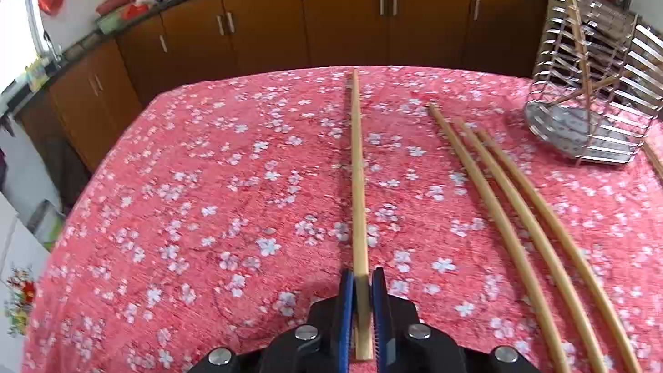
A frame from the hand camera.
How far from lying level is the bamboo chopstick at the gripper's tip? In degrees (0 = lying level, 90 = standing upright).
0 deg
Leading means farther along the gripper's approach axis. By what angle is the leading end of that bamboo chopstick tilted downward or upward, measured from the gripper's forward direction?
36 deg up
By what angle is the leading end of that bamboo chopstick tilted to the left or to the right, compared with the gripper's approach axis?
2 deg left
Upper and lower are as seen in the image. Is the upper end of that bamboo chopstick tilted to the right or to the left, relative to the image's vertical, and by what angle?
2 deg left
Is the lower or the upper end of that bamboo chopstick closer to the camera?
lower
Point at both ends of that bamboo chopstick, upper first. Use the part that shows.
(354, 69) and (364, 360)
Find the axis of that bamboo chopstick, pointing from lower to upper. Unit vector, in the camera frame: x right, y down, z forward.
x=0.04, y=-0.74, z=0.68
